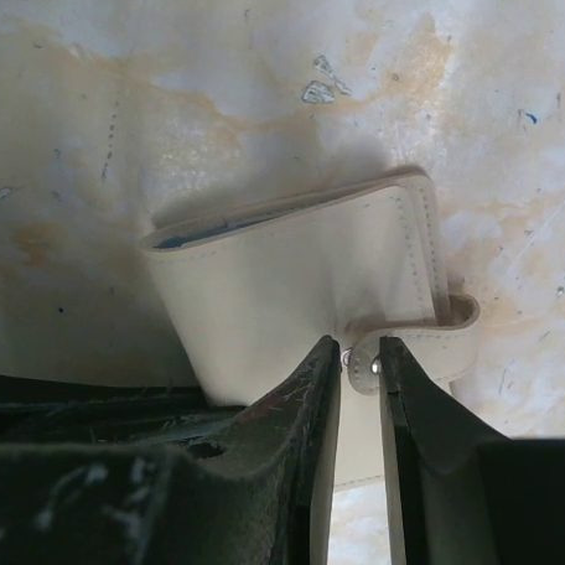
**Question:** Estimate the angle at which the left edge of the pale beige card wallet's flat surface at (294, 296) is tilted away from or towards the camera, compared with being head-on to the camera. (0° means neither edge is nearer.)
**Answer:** 3° towards

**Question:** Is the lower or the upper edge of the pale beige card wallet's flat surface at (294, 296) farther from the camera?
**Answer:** lower

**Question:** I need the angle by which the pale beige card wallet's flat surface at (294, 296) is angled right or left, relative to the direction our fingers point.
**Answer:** 10° right

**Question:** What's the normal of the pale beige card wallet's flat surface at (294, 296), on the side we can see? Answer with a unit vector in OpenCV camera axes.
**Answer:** x=0.03, y=0.50, z=-0.87

